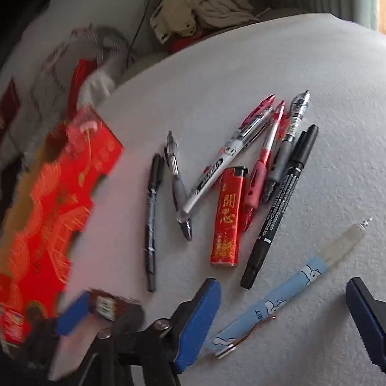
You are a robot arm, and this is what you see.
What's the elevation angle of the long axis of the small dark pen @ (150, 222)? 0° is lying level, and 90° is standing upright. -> 1 deg
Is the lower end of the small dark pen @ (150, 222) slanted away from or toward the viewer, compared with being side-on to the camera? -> toward the viewer
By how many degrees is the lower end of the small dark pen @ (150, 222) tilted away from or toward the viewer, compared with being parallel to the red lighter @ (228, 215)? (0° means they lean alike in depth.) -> toward the viewer by 11 deg
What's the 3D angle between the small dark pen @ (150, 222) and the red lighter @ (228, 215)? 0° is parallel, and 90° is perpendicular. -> 14 deg
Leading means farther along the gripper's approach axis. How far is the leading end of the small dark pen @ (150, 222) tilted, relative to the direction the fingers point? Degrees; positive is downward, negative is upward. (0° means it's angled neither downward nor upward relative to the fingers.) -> -50
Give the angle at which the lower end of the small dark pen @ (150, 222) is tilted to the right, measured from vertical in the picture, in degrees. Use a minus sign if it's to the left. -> -4
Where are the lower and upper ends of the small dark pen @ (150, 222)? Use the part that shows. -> (150, 292) and (159, 153)
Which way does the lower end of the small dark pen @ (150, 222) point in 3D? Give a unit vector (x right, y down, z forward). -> x=0.01, y=0.81, z=-0.59
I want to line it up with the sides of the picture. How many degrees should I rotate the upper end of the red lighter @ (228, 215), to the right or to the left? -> turn it to the left by 6 deg
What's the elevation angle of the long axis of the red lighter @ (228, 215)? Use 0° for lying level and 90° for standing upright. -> 2 deg
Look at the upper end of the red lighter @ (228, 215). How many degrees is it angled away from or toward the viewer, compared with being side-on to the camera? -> away from the viewer by 25 deg
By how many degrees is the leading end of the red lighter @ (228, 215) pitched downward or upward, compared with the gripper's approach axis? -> upward by 54 deg
